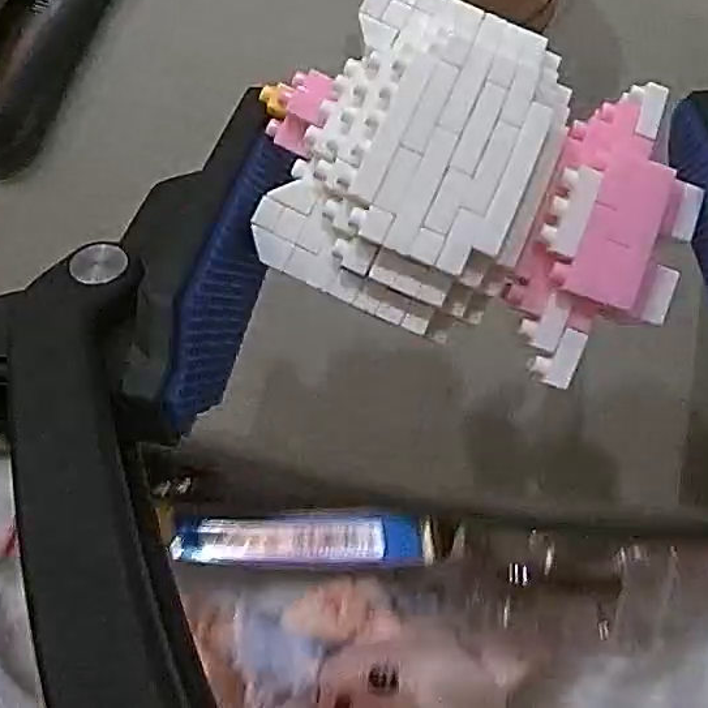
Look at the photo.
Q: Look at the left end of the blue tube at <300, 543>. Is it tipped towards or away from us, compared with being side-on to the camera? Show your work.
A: Ends: left <169, 540>; right <430, 536>
Axis, right to left (right, down, forward): [-0.95, 0.14, 0.28]
Result: away
